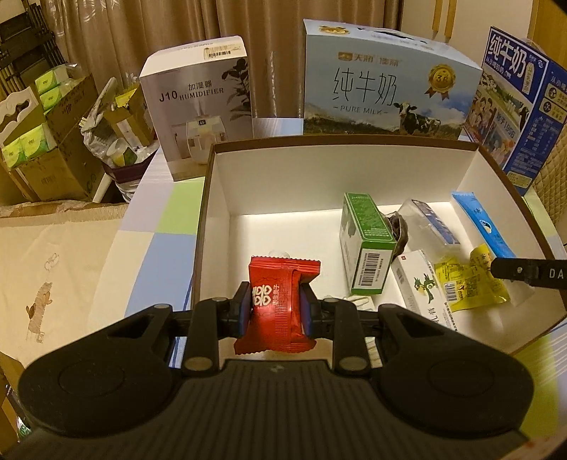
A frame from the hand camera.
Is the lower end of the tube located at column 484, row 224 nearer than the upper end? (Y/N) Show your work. Ends: lower column 508, row 263; upper column 457, row 187
Axis, upper to lower (right, down, forward): x=0.22, y=0.77, z=-0.60
Result: Y
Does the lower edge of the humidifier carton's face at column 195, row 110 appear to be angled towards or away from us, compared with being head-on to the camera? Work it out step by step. Normal (right, down, forward): x=0.20, y=0.79, z=-0.58
Result: Away from us
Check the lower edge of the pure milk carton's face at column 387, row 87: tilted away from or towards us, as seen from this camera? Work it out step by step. Normal (right, down, forward): x=-0.04, y=0.80, z=-0.60
Result: Away from us
